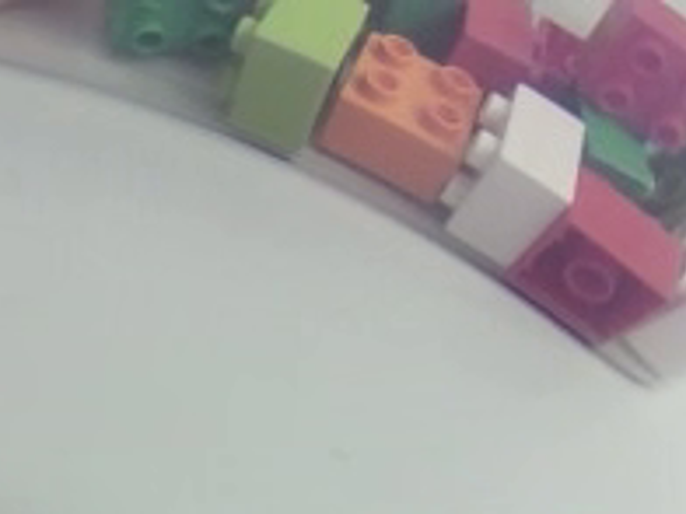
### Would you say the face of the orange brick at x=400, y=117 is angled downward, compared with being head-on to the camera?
yes

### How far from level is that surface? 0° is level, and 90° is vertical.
85 deg

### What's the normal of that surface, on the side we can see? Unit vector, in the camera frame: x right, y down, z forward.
(-0.32, 0.76, -0.56)

